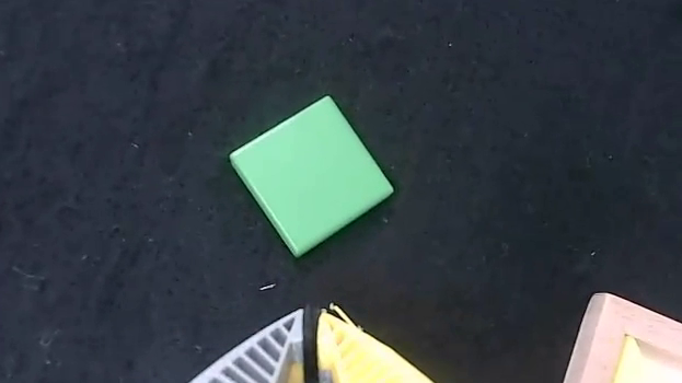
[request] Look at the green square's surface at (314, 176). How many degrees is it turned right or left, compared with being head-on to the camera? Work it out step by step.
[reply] Normal (right, down, forward): [0.13, -0.22, -0.97]
Result: right by 5 deg
